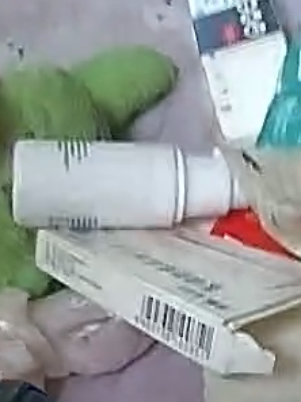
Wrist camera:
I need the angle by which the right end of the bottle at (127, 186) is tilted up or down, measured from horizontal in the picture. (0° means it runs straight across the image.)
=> 0 degrees
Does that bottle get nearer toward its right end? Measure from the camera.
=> no
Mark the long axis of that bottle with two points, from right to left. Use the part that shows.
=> (241, 187) and (12, 185)
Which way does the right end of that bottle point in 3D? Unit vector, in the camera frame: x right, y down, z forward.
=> (0.98, 0.00, 0.18)
